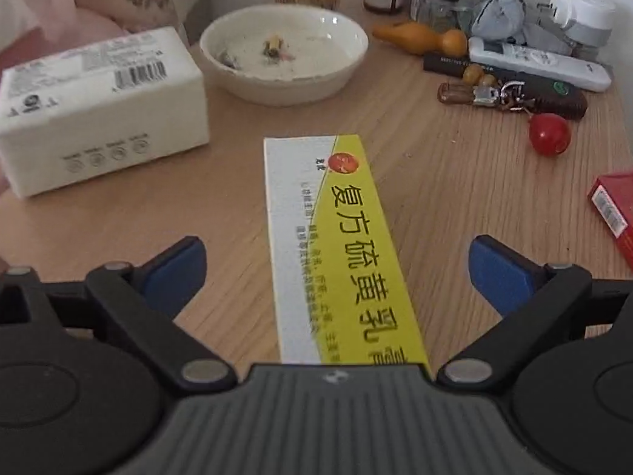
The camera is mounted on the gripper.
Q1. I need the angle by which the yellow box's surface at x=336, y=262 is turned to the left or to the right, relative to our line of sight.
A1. Right by 2 degrees.

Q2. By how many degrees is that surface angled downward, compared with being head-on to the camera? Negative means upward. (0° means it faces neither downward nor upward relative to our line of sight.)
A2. -35

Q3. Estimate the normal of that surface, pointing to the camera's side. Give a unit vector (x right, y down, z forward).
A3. x=0.00, y=-0.62, z=-0.78

